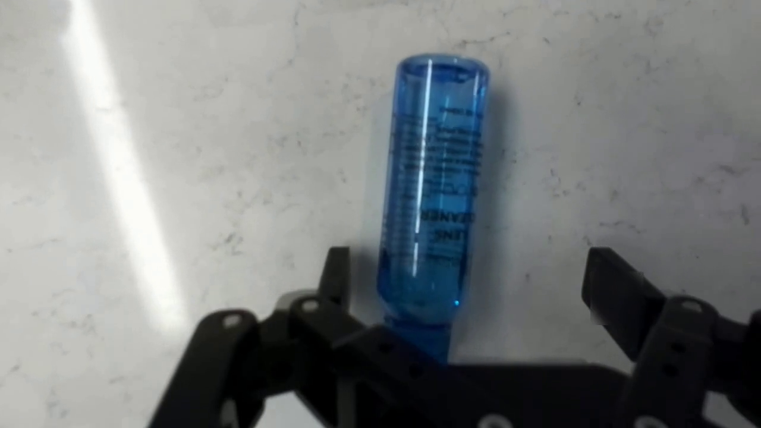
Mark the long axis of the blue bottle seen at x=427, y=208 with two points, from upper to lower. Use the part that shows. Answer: x=440, y=55 and x=414, y=358
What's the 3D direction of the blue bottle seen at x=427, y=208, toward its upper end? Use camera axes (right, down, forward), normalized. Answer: x=0.08, y=-0.99, z=-0.06
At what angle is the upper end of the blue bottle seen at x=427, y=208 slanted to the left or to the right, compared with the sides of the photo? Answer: To the right by 5 degrees
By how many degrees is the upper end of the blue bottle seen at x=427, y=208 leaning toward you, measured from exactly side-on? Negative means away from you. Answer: 3
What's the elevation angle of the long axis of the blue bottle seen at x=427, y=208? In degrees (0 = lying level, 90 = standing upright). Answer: 0 degrees
